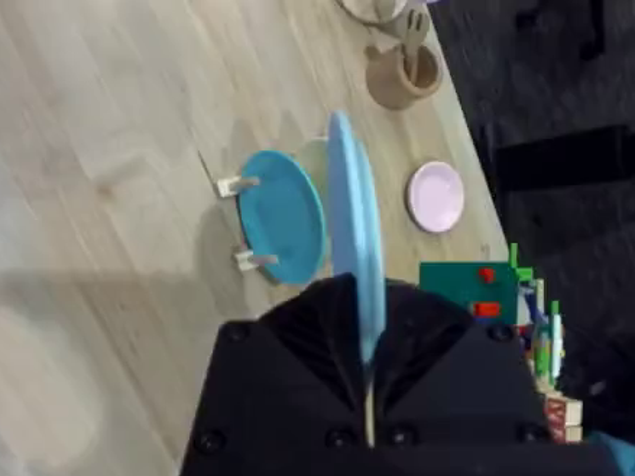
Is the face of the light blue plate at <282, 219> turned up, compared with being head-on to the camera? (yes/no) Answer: No.
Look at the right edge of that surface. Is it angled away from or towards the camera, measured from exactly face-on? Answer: Towards.
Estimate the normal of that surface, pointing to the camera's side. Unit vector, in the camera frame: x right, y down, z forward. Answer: (-0.75, 0.25, -0.61)
